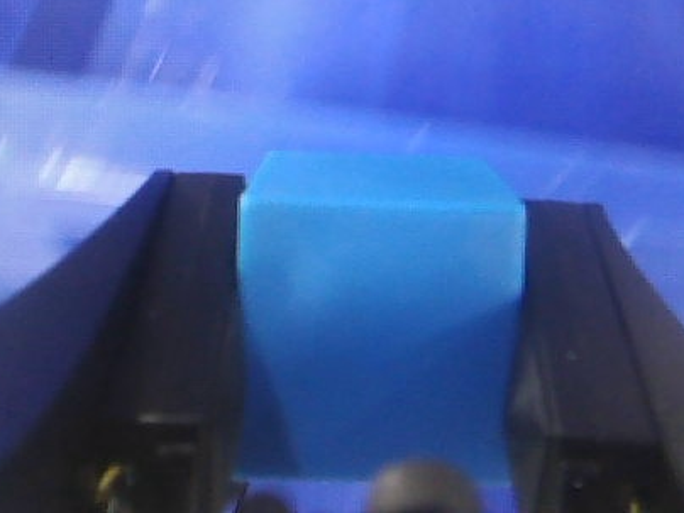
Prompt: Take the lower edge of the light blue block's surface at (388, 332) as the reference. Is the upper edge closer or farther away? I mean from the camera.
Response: Closer.

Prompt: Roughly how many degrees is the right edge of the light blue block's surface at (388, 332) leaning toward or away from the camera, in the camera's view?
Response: Away by 4°.

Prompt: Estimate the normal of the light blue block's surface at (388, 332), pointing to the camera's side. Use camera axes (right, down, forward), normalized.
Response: [0.01, 0.43, -0.90]

